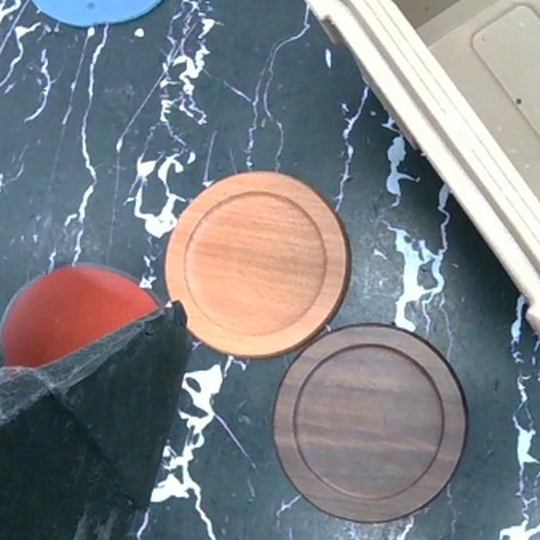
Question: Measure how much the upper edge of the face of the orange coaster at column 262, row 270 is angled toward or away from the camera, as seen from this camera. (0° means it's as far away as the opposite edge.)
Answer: 8° away

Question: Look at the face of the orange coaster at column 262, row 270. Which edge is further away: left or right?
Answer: left

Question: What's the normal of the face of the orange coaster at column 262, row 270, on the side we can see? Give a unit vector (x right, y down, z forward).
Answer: x=-0.26, y=-0.13, z=-0.96

